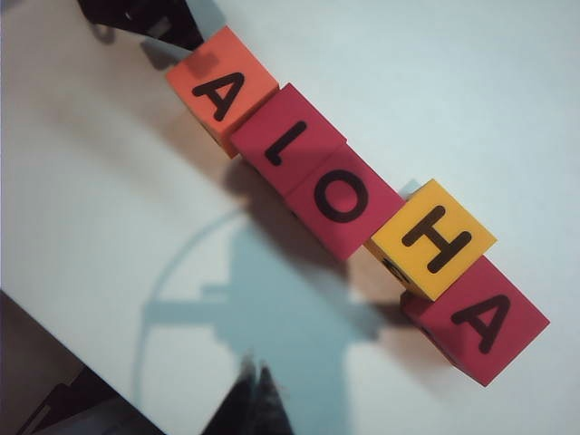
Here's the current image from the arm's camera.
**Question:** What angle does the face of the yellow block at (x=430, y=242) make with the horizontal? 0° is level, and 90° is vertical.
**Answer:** 2°

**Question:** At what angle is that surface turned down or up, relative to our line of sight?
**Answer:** 6° up

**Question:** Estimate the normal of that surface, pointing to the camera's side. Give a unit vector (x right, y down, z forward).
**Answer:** [-0.05, -0.15, -0.99]

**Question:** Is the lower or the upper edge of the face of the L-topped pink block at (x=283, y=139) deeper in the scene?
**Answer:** the upper edge

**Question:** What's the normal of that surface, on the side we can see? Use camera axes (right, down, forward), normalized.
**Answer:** [-0.05, -0.13, -0.99]

